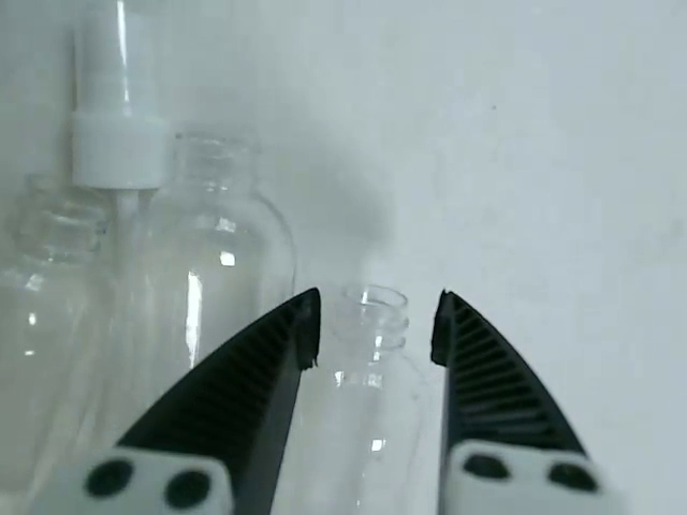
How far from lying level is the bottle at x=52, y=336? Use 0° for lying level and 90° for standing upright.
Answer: 1°.
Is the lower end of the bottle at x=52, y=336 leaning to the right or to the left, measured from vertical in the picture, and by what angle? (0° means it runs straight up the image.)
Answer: To the left by 3°.
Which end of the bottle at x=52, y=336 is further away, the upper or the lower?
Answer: The lower end.
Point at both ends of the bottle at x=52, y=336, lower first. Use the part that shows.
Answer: x=46, y=507 and x=62, y=179
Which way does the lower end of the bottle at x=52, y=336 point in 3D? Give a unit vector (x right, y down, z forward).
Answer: (-0.18, 0.96, 0.21)
